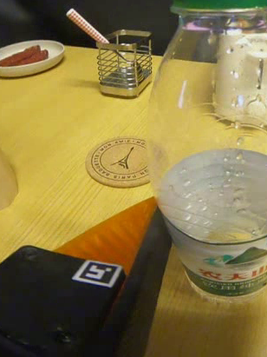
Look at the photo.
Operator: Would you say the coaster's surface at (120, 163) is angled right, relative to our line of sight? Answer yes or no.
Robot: no
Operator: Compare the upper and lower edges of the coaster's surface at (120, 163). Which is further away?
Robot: upper
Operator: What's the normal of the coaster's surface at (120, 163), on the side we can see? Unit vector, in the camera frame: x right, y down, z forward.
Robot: (-0.12, -0.71, -0.69)
